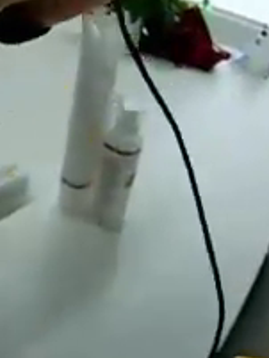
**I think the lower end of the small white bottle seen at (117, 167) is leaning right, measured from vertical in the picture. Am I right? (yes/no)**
No.

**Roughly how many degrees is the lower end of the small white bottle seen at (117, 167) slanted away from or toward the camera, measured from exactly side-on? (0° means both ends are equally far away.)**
Away from the camera by 27 degrees.

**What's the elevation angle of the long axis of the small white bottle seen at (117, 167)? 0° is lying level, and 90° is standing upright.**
87 degrees.

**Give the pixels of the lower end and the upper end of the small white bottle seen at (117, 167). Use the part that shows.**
(105, 228) and (128, 106)

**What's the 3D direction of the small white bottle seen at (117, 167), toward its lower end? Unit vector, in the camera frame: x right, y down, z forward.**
[-0.20, 0.86, 0.47]

